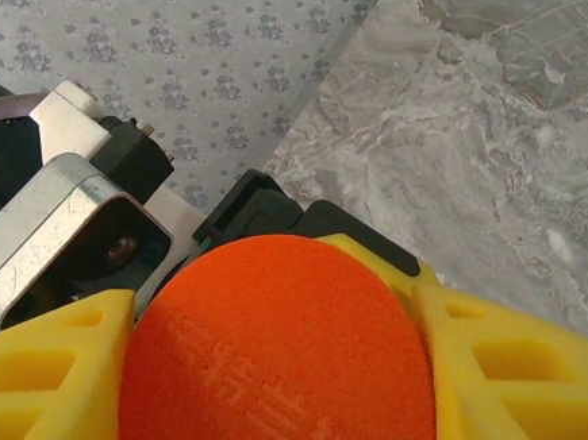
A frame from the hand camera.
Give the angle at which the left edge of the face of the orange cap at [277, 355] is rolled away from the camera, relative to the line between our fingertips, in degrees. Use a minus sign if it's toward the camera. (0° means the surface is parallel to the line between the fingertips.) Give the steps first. Normal (right, down, forward): (-0.07, -0.38, -0.92)
Line between the fingertips: (1.00, -0.02, 0.05)
Result: 6
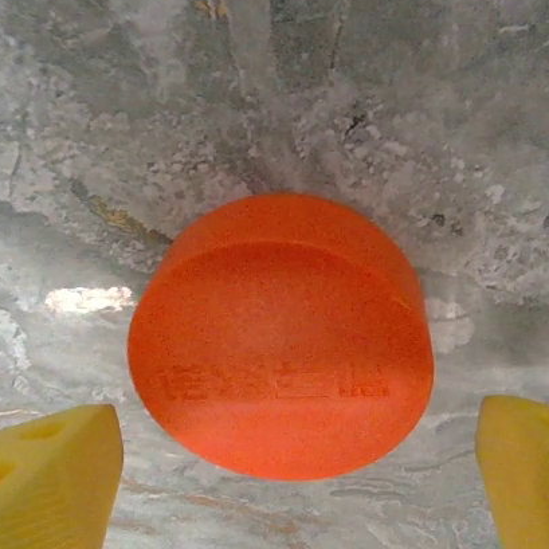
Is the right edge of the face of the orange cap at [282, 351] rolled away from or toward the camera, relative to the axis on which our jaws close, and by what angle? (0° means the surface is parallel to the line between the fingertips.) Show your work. Normal (right, down, forward): (-0.10, 0.49, -0.87)
Line between the fingertips: (1.00, -0.02, -0.04)
Result: Toward by 4 deg.
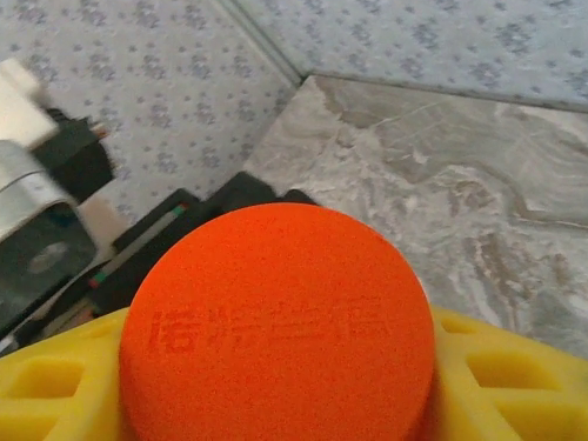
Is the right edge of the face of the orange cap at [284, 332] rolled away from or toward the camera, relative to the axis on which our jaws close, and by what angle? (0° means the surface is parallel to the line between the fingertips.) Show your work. Normal (right, down, forward): (-0.04, -0.53, -0.85)
Line between the fingertips: (1.00, -0.02, 0.04)
Result: Toward by 4 deg.
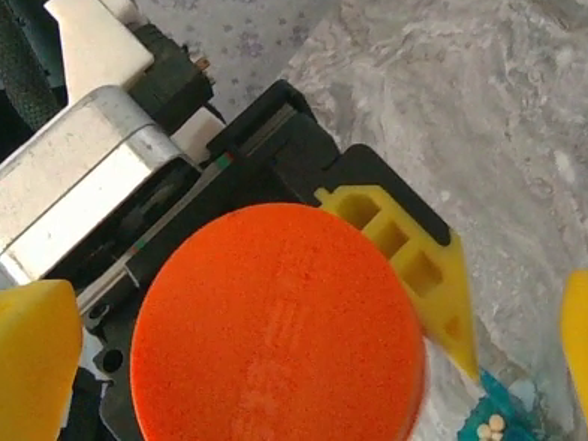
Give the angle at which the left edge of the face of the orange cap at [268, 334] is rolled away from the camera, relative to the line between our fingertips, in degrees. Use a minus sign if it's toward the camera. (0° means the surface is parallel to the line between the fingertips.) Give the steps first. Normal (right, down, forward): (-0.13, -0.22, -0.97)
Line between the fingertips: (1.00, -0.01, -0.04)
Result: 5
